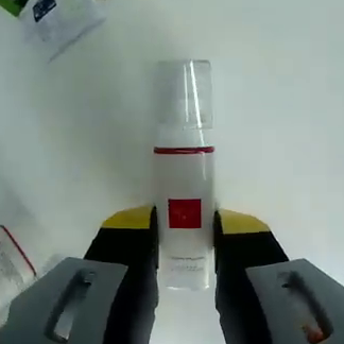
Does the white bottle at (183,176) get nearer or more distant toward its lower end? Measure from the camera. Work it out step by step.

Ends: lower (185,289); upper (182,60)
Axis, upper to lower (right, down, forward): (0.01, 0.99, 0.17)
Result: more distant

